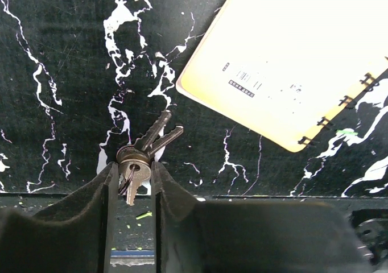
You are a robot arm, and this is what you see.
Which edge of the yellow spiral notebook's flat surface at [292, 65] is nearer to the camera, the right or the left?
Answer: the left edge
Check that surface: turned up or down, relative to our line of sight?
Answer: down
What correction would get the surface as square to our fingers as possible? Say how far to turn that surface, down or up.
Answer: turn it 20 deg down
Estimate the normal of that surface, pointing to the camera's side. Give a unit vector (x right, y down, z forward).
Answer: [0.14, 0.50, -0.86]
